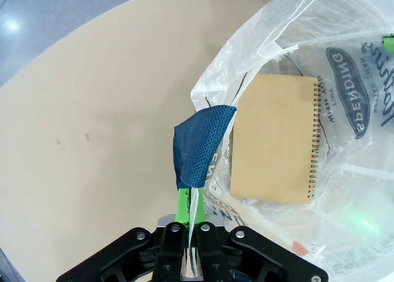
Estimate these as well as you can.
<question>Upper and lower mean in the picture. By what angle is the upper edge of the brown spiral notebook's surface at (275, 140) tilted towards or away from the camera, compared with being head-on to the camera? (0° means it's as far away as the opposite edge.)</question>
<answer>2 degrees towards</answer>
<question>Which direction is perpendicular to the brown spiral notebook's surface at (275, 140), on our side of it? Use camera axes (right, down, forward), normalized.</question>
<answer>[-0.09, 0.03, -1.00]</answer>
